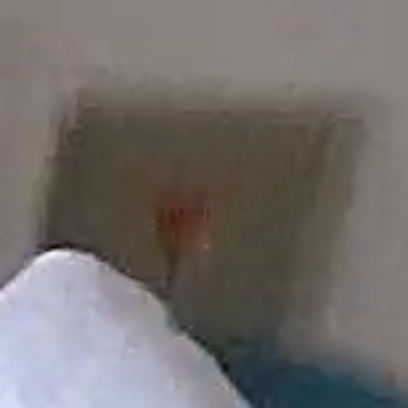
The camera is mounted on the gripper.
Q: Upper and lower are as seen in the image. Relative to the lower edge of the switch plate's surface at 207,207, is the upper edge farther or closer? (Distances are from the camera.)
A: Closer.
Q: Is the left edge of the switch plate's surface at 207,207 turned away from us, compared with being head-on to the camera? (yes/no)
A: No.
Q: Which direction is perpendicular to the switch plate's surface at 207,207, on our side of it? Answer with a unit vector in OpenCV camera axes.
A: x=0.26, y=0.57, z=-0.78
